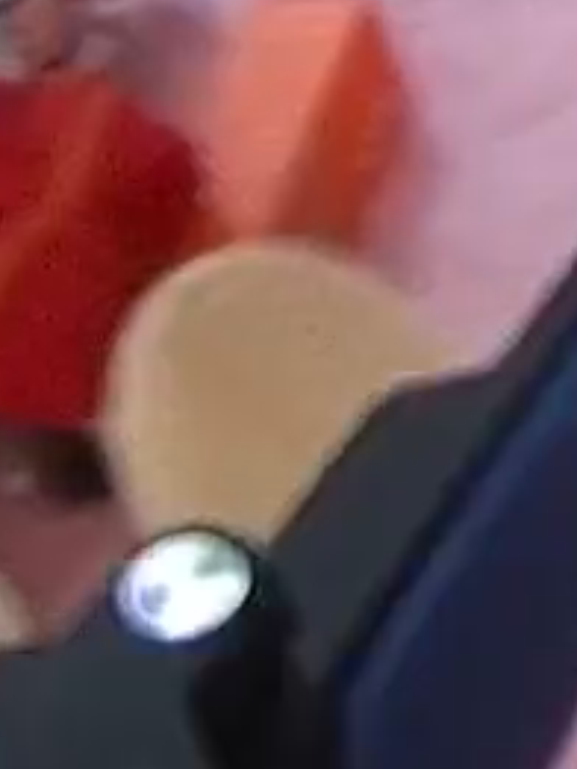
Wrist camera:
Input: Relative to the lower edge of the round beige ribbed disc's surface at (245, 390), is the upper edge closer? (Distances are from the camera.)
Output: no
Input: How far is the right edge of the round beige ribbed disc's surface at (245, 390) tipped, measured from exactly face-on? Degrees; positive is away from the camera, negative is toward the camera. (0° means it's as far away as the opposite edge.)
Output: 26
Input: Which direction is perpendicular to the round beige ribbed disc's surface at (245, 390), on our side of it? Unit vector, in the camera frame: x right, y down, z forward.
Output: (0.40, -0.48, -0.78)
